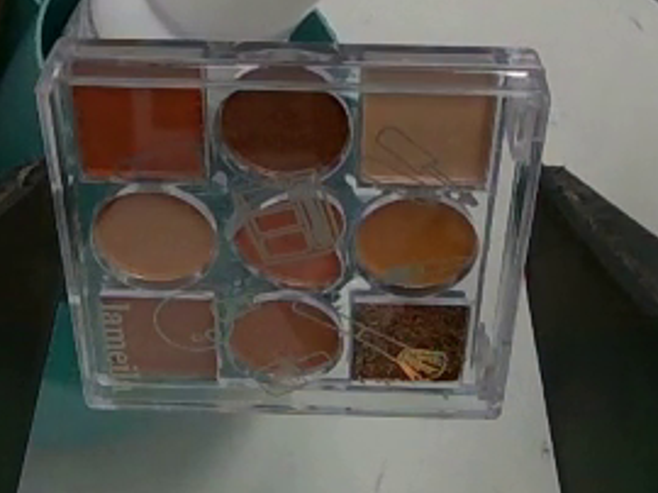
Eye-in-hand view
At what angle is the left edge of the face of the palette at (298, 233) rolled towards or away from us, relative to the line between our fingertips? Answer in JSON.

{"direction": "towards", "degrees": 1}

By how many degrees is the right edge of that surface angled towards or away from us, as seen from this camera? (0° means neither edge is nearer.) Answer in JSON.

{"direction": "towards", "degrees": 2}

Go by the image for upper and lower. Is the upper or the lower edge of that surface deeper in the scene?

Lower.

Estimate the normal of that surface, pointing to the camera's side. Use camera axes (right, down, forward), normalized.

[0.00, 0.61, -0.79]

